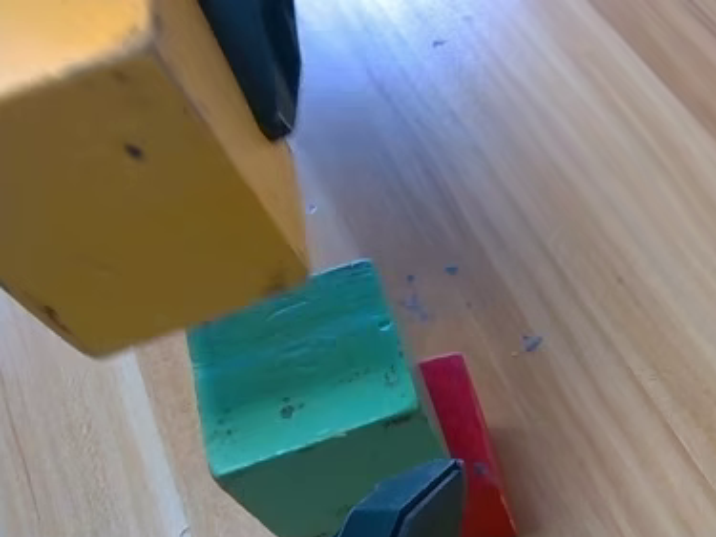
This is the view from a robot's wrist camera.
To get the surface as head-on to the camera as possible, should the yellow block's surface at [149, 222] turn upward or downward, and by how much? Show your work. Normal (right, down, forward): x=0.18, y=0.63, z=-0.76
Result: Turn it 36 degrees upward.
